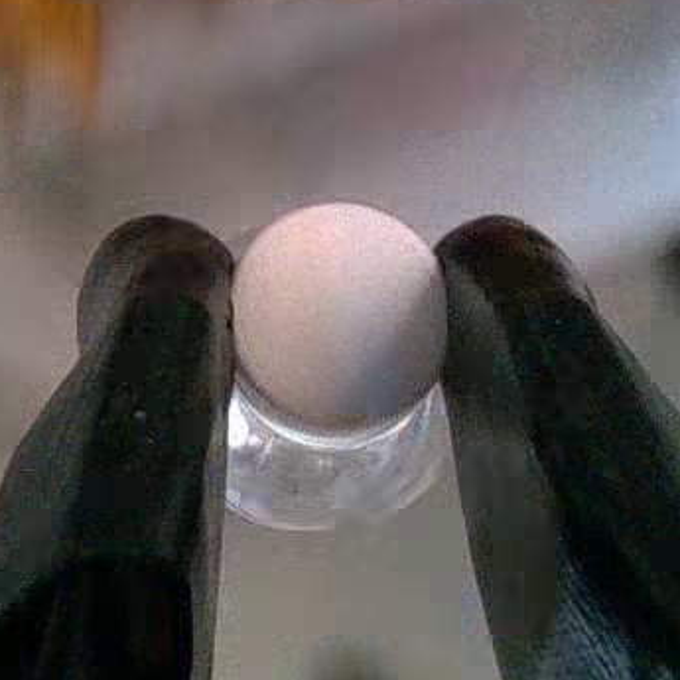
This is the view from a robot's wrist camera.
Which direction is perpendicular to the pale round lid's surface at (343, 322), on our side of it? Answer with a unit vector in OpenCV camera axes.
[0.05, -0.32, -0.95]

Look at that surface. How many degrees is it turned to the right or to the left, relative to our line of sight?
to the right by 3°

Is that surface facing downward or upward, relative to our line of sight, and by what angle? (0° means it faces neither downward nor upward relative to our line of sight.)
upward by 20°

